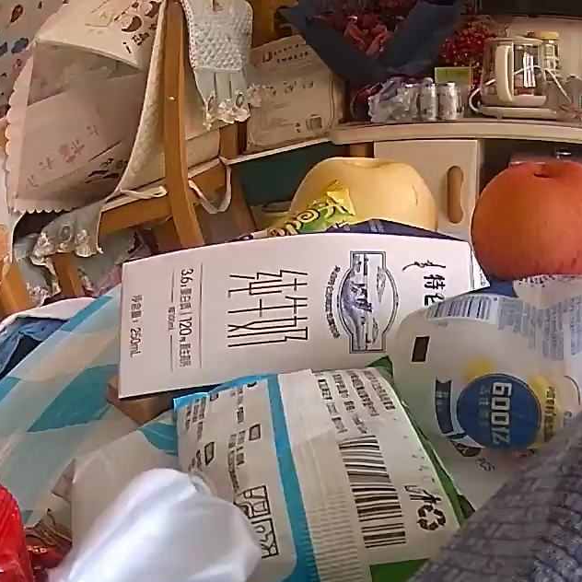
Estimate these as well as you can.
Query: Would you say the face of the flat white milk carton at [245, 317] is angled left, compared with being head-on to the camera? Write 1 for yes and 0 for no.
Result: 1
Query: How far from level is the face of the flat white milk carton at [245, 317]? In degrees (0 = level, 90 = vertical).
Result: 57 degrees
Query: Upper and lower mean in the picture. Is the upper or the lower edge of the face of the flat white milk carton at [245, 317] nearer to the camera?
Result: lower
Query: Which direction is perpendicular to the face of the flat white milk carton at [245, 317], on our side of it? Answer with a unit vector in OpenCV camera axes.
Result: [-0.14, -0.20, -0.97]
